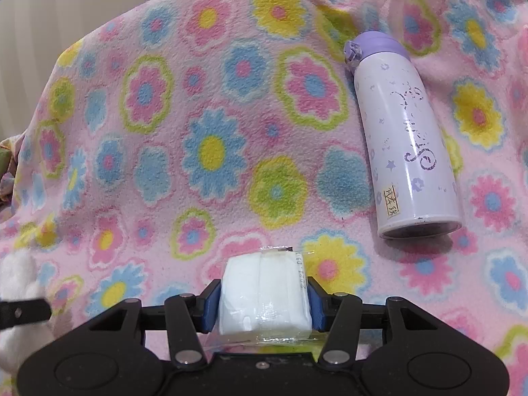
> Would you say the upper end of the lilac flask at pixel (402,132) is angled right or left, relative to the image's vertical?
Left.
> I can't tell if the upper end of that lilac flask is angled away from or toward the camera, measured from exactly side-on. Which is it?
Away.
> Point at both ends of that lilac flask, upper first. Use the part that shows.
(365,31) and (421,238)
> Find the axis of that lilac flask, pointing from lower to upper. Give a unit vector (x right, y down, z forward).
[0.02, -0.94, 0.34]
